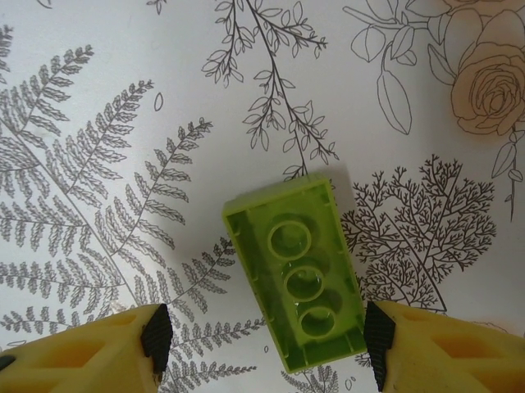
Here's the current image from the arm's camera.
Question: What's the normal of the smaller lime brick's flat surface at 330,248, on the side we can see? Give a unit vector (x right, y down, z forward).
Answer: (0.04, 0.30, -0.95)

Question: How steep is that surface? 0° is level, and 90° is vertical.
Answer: 1 degree

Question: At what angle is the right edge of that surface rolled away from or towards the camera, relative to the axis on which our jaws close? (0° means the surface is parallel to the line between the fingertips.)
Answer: away by 2 degrees

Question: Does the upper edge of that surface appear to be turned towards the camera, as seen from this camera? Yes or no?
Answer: yes

